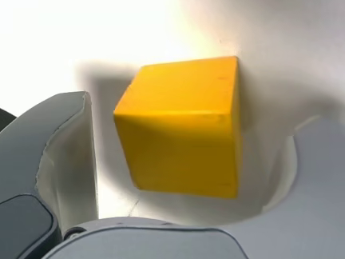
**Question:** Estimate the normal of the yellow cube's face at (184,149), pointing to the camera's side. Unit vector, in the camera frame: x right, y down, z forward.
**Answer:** (-0.20, 0.57, -0.80)

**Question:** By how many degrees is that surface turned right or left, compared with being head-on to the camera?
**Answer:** left by 13°

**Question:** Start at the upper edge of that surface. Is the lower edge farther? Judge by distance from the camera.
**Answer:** yes

